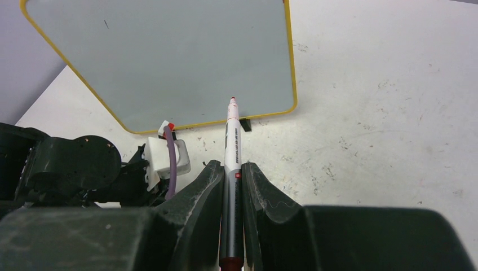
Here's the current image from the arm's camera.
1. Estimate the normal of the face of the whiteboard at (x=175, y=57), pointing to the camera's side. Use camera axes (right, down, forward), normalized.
(-0.03, 0.77, -0.64)
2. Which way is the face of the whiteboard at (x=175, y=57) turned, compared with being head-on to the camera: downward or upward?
down
